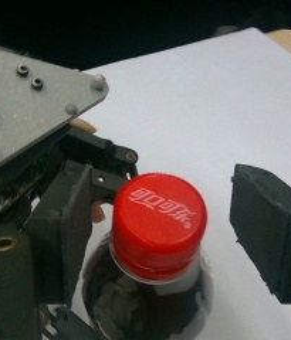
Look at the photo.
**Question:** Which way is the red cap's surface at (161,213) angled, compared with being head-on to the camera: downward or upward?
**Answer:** up

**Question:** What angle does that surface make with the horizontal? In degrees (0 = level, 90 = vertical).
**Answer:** 1 degree

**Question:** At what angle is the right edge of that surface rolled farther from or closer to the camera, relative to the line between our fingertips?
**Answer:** 0 degrees

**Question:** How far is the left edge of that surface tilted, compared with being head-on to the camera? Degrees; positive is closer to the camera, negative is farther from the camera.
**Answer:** 6

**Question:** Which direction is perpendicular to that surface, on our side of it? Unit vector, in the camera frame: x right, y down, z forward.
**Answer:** x=0.04, y=-0.63, z=-0.78

